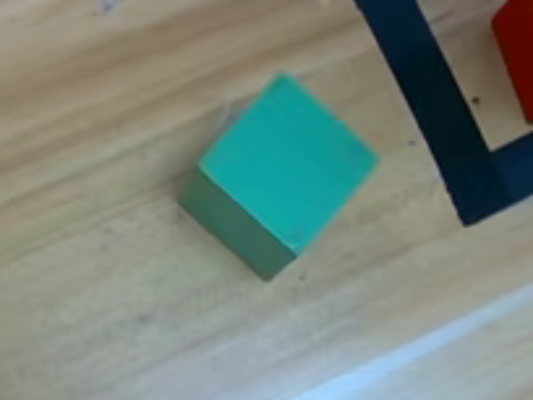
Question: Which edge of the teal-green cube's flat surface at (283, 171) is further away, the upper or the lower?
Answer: The upper edge.

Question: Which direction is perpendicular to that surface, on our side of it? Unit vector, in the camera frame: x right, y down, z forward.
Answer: [0.21, -0.26, -0.94]

